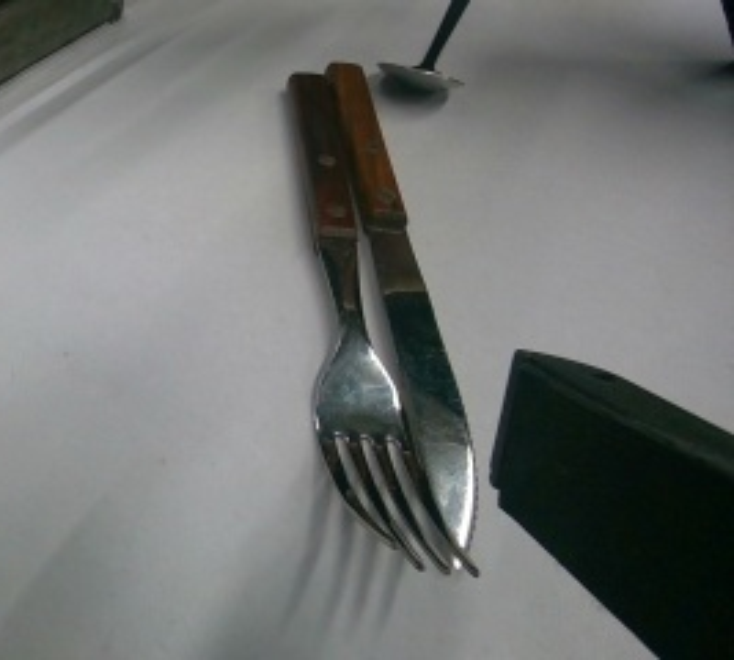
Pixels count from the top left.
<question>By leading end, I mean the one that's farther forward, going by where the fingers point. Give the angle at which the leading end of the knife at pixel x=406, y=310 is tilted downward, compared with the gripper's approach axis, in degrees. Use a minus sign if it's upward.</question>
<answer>-36</answer>
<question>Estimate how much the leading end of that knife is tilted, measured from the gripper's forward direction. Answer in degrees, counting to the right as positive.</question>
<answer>4</answer>
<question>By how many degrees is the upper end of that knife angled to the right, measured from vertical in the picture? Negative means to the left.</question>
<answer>-14</answer>
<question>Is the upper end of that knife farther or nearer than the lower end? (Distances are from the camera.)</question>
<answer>Farther.</answer>
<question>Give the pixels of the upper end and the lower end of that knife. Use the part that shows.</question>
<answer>x=342, y=61 and x=472, y=573</answer>
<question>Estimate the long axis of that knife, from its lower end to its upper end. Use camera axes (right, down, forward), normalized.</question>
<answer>x=-0.15, y=-0.80, z=0.58</answer>
